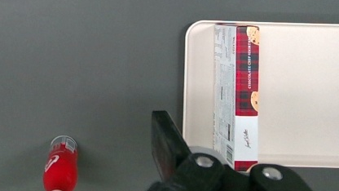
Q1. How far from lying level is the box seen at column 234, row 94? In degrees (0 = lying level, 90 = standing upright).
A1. 1 degree.

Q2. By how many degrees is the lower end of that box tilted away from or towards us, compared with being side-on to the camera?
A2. 11 degrees away from us.

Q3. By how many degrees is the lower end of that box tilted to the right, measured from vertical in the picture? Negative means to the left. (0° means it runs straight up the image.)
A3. -1

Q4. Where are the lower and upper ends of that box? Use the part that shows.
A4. column 234, row 170 and column 235, row 24

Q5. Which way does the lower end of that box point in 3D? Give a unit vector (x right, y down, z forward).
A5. (-0.05, 0.98, 0.21)

